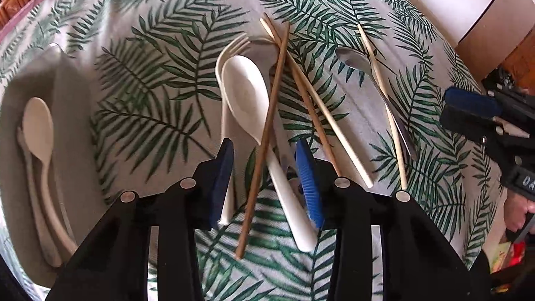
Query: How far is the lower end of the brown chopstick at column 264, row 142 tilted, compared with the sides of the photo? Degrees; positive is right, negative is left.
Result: -12
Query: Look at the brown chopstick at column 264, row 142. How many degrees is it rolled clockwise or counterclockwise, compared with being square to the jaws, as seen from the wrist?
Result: 16 degrees clockwise.
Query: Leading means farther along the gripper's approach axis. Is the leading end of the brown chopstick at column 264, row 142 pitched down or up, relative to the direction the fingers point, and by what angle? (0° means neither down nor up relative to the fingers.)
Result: 45 degrees up.
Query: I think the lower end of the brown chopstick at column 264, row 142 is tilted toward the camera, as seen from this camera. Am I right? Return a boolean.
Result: True
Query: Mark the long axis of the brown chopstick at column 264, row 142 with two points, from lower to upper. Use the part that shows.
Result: column 238, row 259 and column 288, row 23
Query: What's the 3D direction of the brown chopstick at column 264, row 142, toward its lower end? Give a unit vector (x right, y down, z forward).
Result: (-0.19, 0.95, -0.24)
